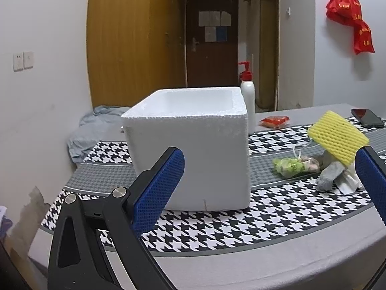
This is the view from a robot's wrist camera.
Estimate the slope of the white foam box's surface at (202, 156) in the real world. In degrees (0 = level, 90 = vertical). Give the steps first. Normal (right, down, forward): (-0.19, 0.44, -0.87)
Up: (-0.12, -0.89, -0.44)
Result: 89°
